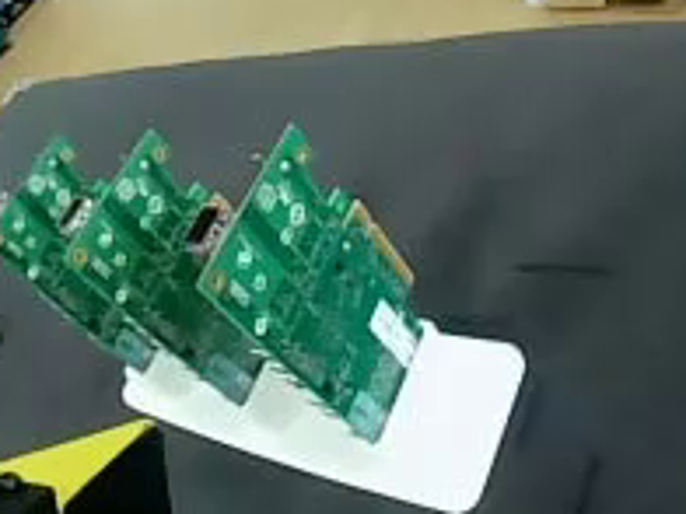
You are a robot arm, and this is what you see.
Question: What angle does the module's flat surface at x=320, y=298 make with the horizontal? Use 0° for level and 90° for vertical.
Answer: 90 degrees

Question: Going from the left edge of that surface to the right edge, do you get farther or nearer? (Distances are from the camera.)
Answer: Farther

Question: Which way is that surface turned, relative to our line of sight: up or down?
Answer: Down

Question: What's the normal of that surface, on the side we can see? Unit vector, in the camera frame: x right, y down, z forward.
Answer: [0.79, 0.09, -0.61]

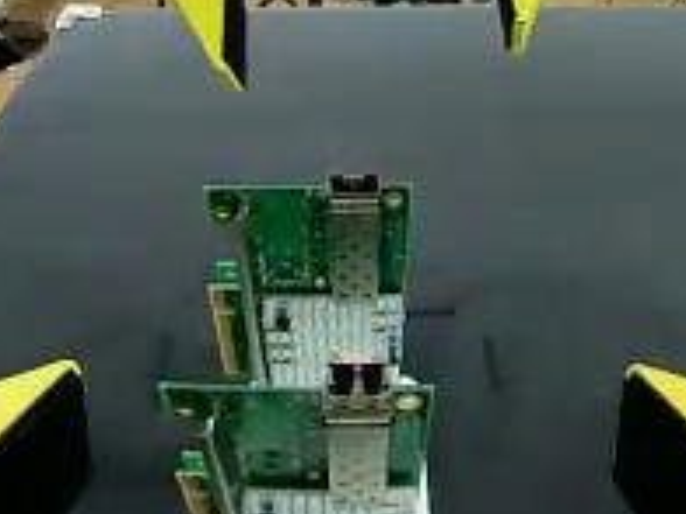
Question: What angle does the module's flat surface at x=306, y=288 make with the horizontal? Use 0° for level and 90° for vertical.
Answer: 85 degrees

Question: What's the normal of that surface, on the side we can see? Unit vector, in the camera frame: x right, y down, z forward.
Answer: [-0.05, 0.64, -0.77]

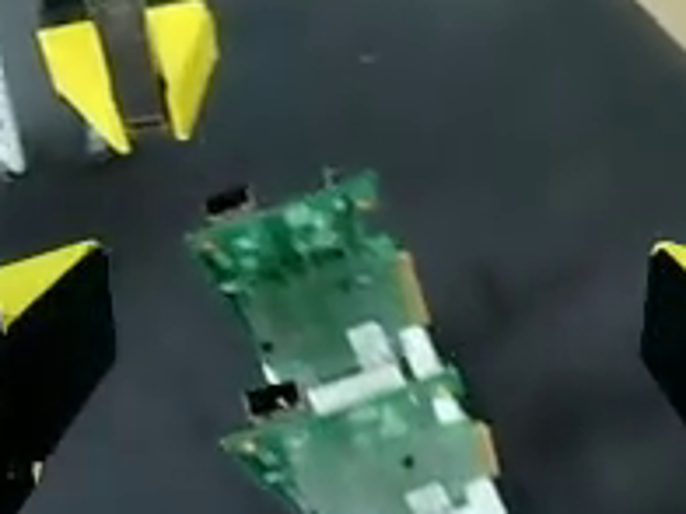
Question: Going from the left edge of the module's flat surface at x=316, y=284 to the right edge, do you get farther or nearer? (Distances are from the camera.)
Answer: Farther

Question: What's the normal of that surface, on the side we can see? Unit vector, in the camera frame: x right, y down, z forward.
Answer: [0.26, 0.73, -0.63]

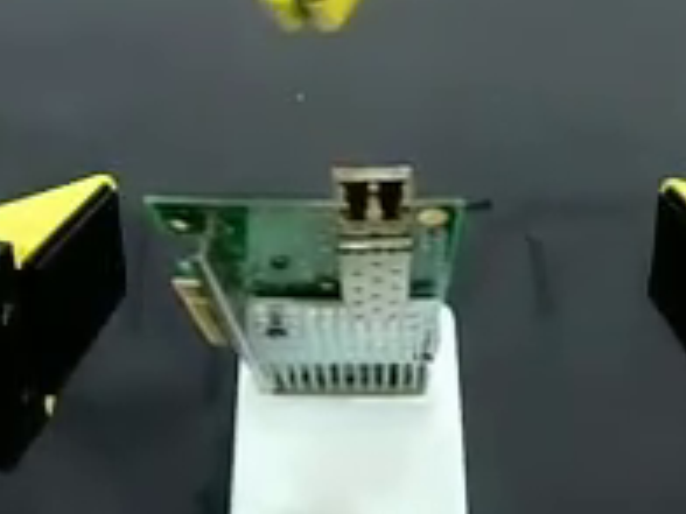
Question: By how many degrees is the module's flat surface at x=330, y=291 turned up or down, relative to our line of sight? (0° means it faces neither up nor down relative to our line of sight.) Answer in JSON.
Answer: {"direction": "down", "degrees": 65}

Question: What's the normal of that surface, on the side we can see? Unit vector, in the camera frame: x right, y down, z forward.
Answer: [-0.03, 0.89, -0.46]

